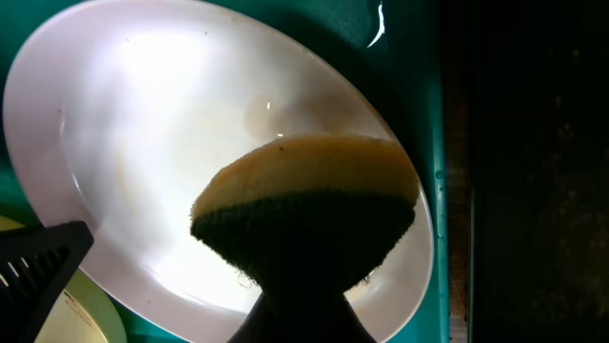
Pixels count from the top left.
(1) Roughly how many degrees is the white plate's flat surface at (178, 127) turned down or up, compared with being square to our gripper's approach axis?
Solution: 7° down.
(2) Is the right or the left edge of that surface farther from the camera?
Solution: Left.
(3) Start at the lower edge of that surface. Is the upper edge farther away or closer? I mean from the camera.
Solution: Closer.
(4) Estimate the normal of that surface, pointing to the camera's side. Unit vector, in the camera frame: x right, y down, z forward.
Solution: x=-0.24, y=0.50, z=-0.83
